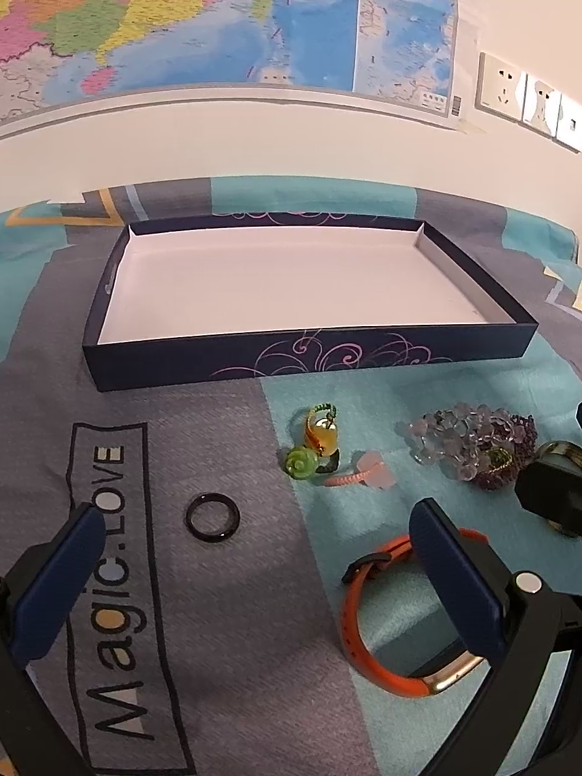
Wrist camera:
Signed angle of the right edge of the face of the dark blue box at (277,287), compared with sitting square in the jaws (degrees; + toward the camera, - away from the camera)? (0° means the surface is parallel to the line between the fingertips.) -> -1
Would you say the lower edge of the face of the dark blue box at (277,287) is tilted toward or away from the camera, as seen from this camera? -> Toward
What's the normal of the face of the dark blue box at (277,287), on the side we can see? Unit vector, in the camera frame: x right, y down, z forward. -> (0.10, -0.69, -0.71)
